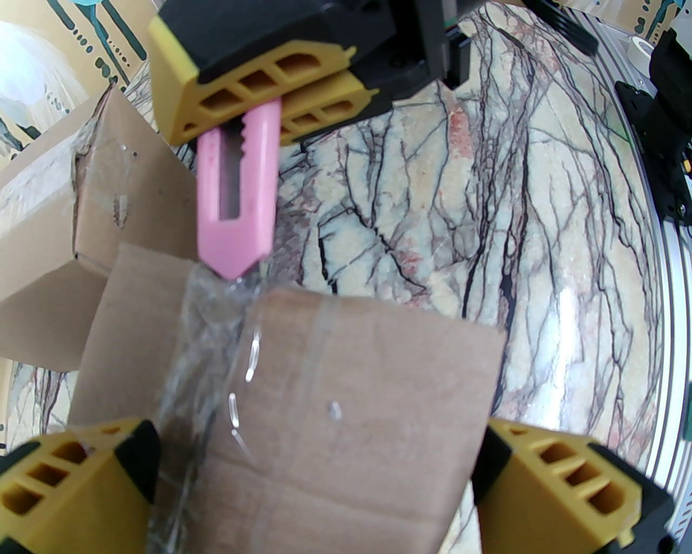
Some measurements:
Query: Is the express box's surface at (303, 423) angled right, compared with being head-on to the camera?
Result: nope
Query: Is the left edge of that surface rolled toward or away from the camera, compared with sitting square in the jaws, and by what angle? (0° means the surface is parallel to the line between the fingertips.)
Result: away by 17°
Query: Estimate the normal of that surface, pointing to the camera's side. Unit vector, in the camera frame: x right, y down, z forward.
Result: [-0.17, -0.37, -0.91]
